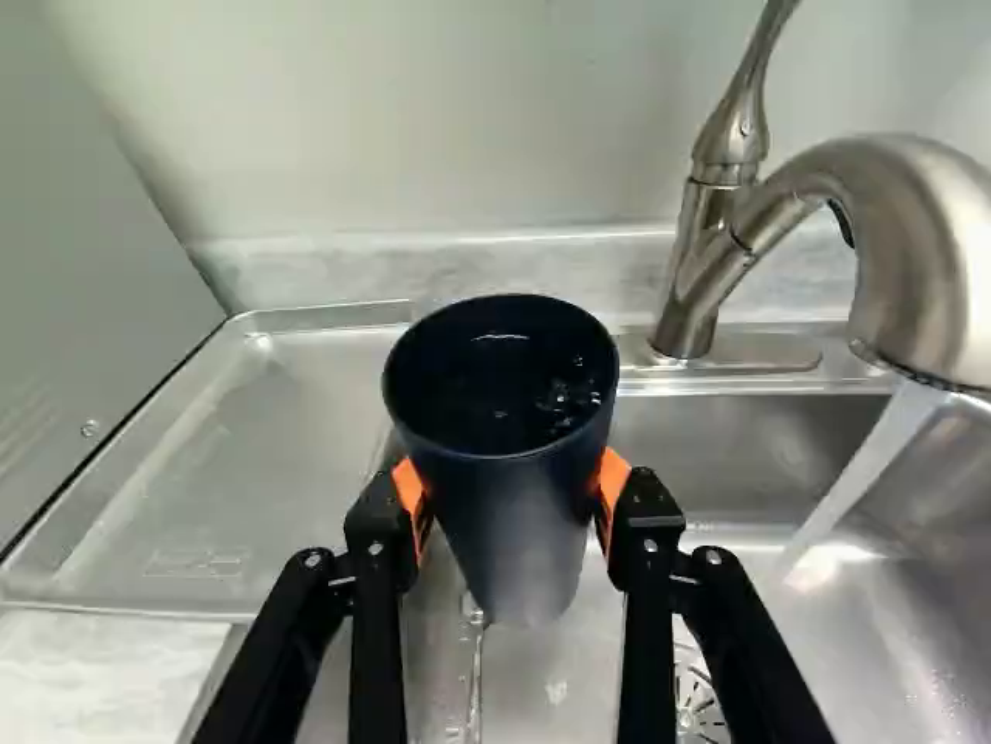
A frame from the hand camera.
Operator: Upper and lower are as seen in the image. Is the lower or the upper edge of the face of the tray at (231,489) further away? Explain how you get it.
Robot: Normal (right, down, forward): [0.00, -0.77, -0.63]
Result: the upper edge
